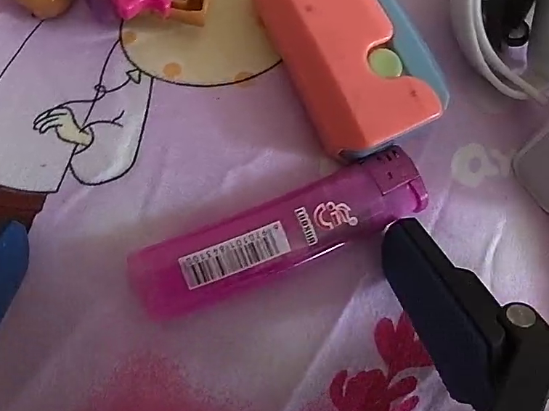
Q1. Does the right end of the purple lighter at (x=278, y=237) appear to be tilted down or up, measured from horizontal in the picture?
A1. up

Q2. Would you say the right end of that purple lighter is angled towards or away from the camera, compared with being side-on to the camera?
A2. away from the camera

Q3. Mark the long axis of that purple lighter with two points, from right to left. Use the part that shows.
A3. (x=418, y=172) and (x=134, y=291)

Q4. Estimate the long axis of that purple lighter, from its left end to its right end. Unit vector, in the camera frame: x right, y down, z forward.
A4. (0.91, -0.37, 0.17)

